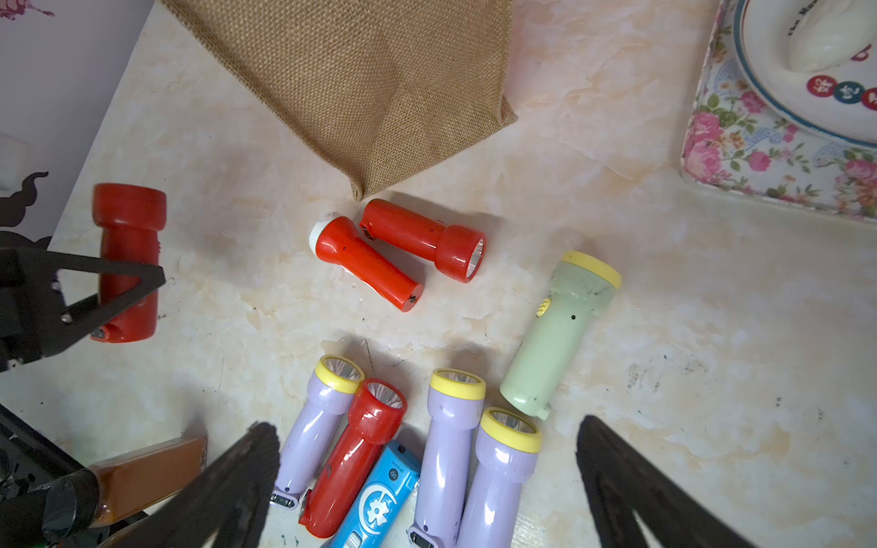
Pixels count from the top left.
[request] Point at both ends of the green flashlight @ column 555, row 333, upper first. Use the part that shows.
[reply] column 596, row 258 and column 515, row 407
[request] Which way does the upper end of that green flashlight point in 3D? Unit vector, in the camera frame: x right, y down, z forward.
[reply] [0.49, -0.87, -0.05]
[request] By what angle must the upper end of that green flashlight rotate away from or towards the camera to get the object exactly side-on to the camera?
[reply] Turn it 1 degree away from the camera.
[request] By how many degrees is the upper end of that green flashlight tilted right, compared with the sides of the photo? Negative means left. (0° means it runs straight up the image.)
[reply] 29
